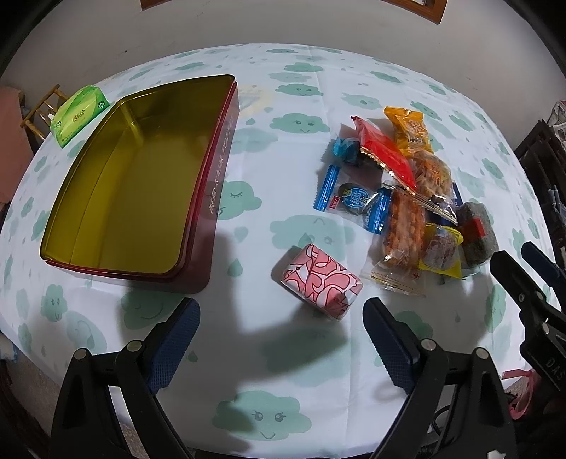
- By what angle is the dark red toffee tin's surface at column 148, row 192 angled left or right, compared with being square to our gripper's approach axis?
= 2 degrees right
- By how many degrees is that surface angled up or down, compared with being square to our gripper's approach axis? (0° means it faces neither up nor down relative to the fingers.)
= 37 degrees up
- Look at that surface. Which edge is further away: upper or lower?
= the upper edge
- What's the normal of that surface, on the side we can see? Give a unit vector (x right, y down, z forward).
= [0.04, -0.42, -0.91]
